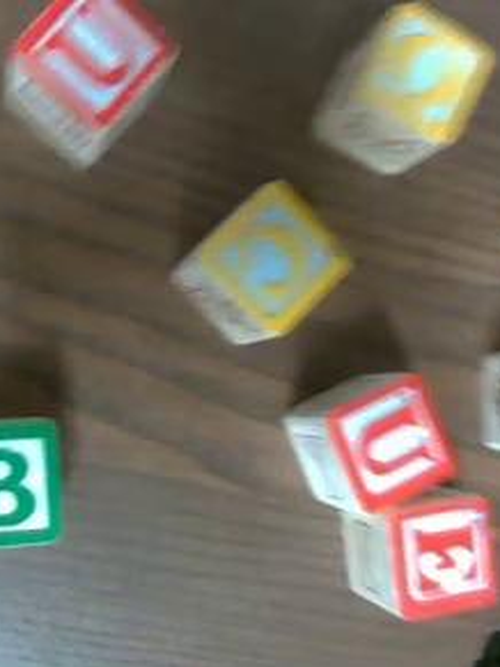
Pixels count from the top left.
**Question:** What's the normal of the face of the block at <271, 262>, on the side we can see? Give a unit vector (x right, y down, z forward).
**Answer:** x=0.31, y=-0.08, z=-0.95

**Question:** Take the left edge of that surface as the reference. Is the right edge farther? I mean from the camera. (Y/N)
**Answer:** Y

